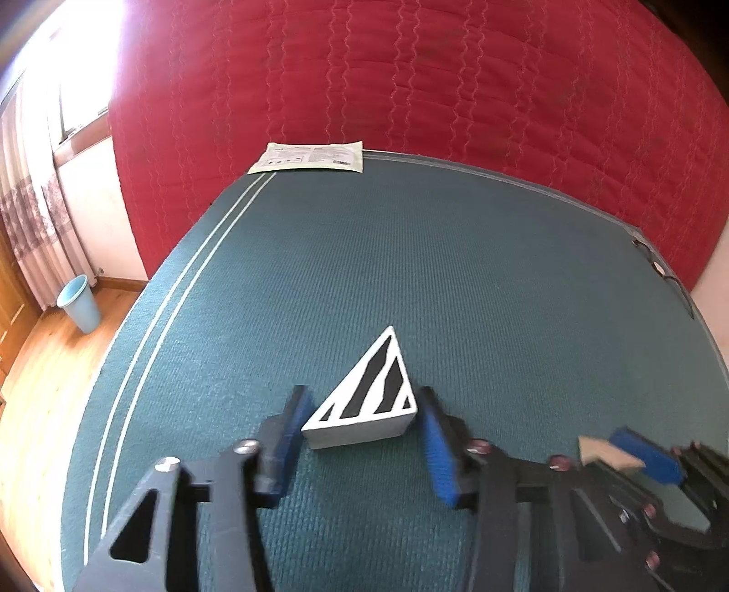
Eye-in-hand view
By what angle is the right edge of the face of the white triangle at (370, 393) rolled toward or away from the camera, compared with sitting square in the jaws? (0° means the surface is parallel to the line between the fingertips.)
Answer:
2 degrees toward
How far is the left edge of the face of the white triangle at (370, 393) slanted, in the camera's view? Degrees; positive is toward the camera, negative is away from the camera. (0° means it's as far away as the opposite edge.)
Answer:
0
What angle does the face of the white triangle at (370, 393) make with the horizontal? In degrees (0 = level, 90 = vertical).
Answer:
7 degrees
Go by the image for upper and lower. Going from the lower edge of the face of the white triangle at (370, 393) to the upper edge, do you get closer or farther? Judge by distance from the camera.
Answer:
Farther
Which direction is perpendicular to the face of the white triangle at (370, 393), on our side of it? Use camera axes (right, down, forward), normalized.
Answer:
(-0.02, -0.76, -0.64)
